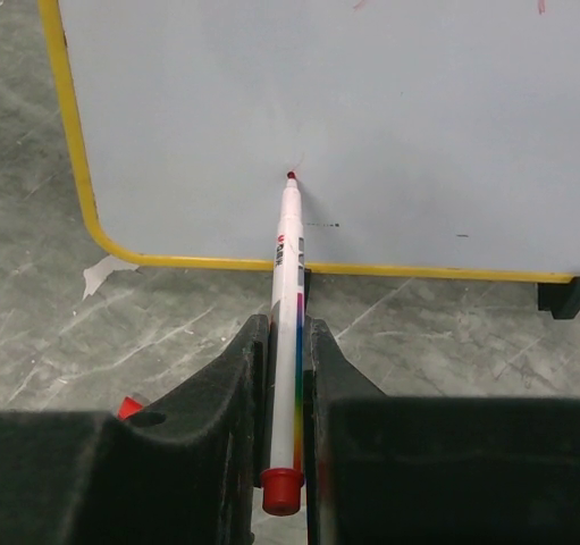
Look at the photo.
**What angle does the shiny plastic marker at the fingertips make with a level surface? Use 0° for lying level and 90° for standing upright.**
40°

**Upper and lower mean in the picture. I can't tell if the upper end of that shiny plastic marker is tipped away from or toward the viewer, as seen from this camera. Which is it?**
away from the viewer

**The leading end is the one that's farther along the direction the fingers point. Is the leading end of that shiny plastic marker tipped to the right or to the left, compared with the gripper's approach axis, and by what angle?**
1° to the left

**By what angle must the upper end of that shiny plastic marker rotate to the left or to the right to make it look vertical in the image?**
turn it 2° to the left

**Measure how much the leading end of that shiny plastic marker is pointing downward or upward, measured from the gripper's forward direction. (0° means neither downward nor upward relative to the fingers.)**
9° downward

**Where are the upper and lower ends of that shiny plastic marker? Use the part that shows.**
(292, 172) and (282, 515)

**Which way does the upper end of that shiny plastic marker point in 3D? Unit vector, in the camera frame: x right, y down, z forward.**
(0.02, -0.65, 0.76)

